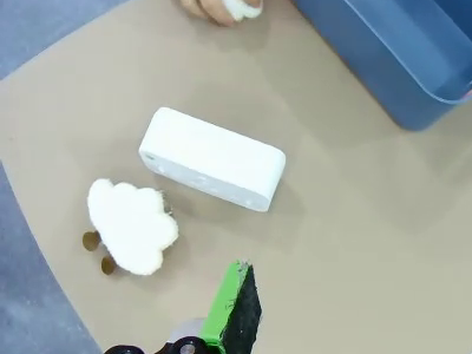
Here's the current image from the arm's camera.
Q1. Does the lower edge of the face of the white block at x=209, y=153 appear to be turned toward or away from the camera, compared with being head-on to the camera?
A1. Toward

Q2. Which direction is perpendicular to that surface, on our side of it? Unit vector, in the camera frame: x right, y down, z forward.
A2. [0.00, -0.30, -0.95]

